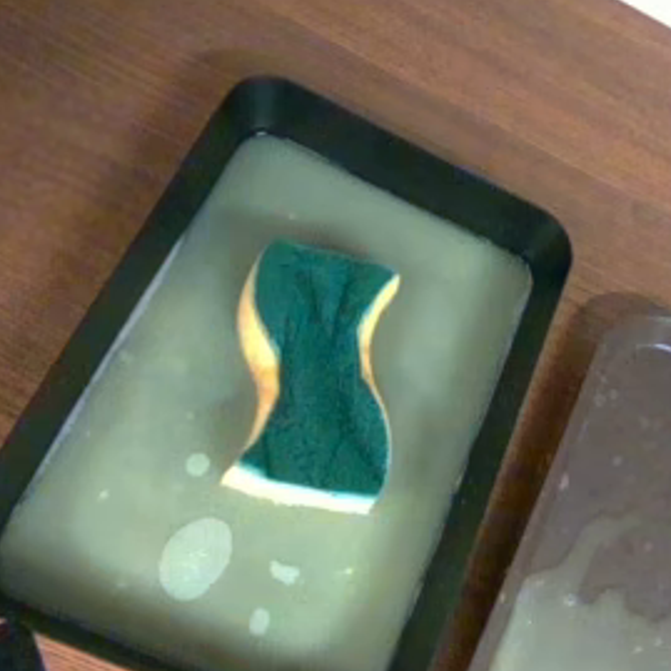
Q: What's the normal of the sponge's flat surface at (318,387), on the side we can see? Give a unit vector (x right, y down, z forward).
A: [0.15, -0.33, -0.93]
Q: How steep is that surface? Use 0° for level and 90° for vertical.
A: 3 degrees
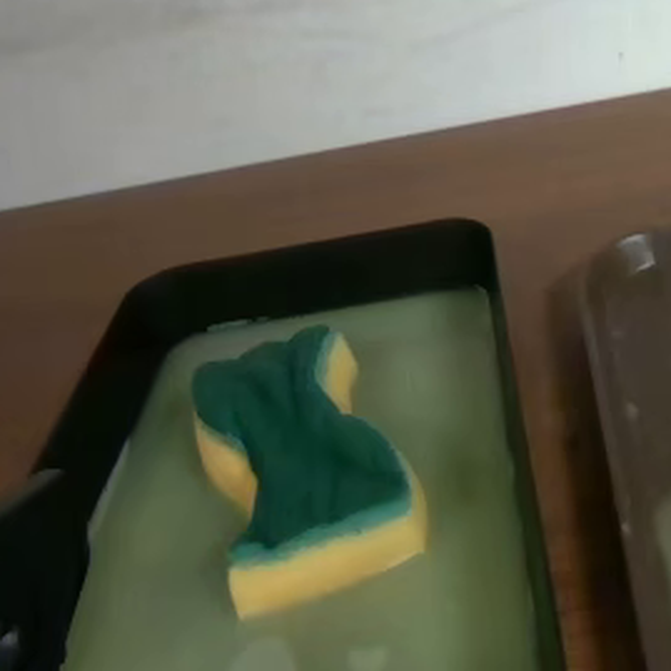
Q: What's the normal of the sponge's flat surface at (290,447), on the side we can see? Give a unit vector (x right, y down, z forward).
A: [-0.27, -0.74, -0.61]
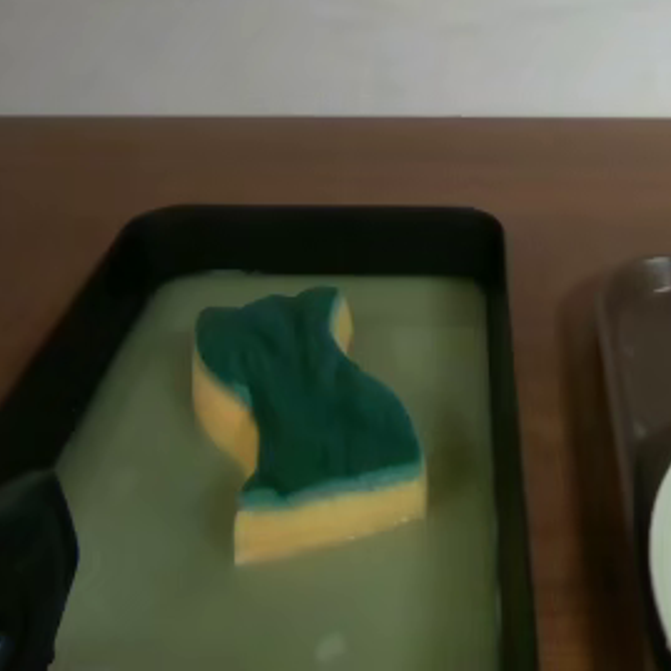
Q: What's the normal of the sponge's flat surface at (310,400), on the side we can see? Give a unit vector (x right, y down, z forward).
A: [-0.09, -0.75, -0.65]
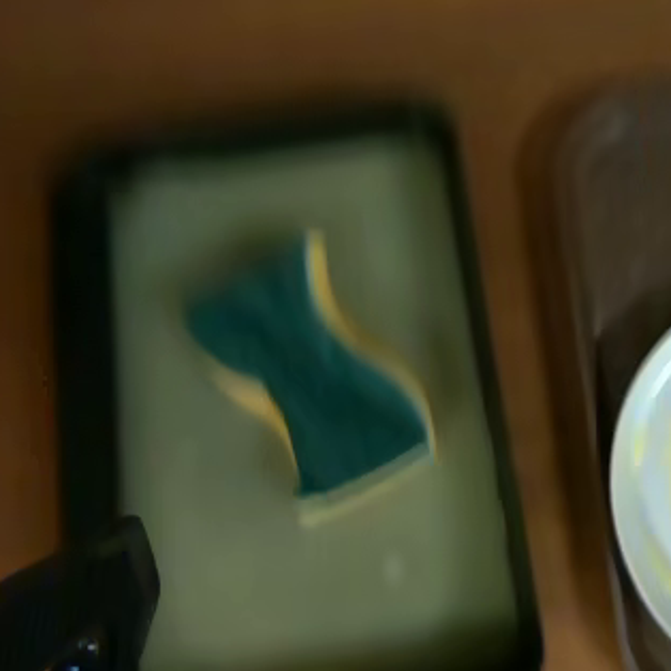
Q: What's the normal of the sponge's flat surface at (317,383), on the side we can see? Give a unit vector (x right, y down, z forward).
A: [-0.20, -0.14, -0.97]
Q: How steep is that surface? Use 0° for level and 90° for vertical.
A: 3 degrees
